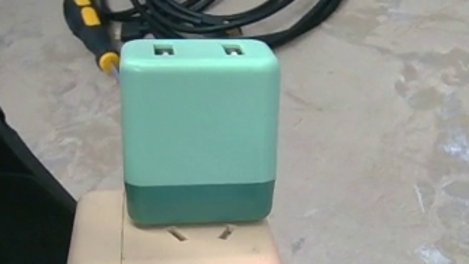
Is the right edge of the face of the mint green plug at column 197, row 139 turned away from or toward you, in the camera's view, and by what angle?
3 deg away
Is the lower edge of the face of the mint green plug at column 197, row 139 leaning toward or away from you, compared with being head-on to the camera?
away
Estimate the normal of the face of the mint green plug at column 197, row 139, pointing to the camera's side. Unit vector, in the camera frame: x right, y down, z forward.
x=0.10, y=0.26, z=-0.96
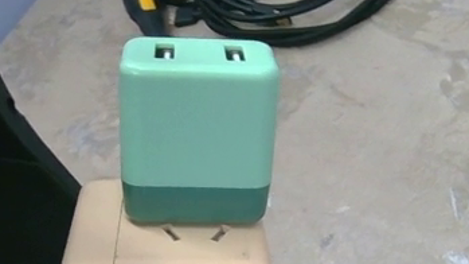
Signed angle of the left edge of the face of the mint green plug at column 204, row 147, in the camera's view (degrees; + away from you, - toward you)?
0
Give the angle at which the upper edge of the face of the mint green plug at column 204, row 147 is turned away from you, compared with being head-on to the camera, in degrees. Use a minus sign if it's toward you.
-21
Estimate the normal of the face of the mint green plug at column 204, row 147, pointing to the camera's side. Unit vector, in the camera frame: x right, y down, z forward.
x=0.04, y=0.34, z=-0.94
